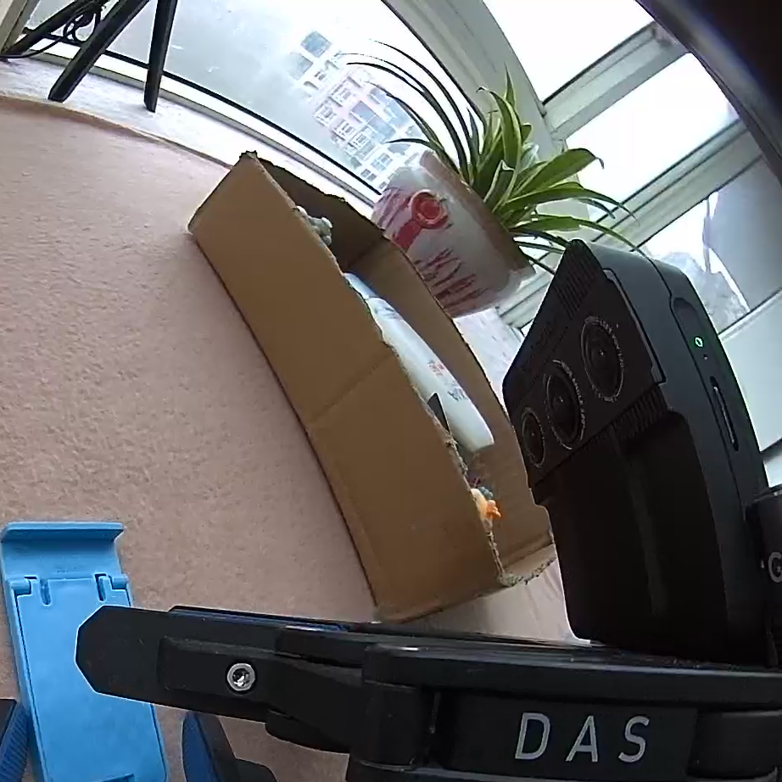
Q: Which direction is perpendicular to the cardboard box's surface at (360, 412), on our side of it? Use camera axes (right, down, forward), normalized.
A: [-0.49, -0.06, -0.87]
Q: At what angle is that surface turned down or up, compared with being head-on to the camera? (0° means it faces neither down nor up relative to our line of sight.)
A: 2° up
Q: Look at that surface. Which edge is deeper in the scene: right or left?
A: The left edge
